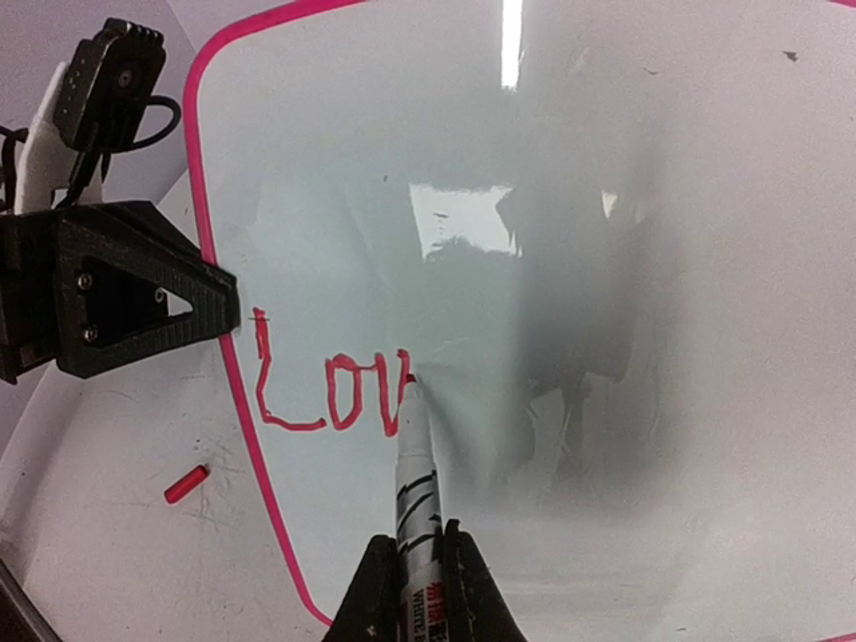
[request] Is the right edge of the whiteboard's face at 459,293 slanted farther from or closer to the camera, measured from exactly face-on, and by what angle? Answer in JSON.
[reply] {"direction": "closer", "degrees": 12}
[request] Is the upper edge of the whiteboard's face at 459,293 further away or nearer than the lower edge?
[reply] Nearer
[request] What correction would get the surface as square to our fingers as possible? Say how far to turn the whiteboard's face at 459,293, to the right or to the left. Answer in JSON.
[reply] {"turn": "right", "degrees": 17}
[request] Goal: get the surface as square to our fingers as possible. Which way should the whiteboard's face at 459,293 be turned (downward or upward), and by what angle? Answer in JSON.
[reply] {"turn": "down", "degrees": 6}
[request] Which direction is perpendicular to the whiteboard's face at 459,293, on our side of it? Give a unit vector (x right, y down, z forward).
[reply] (-0.26, 0.33, -0.91)
